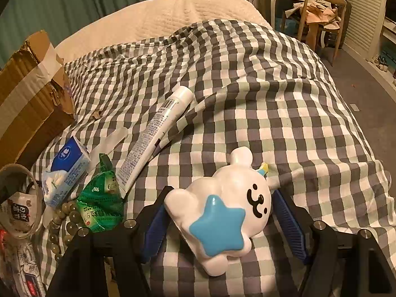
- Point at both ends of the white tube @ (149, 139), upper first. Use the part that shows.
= (187, 88) and (116, 193)
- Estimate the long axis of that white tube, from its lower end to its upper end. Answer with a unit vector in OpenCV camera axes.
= (0.50, -0.82, 0.27)
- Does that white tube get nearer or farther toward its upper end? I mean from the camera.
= Farther
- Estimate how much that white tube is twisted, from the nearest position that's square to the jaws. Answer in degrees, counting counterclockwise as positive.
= -33
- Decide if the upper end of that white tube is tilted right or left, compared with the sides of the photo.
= Right
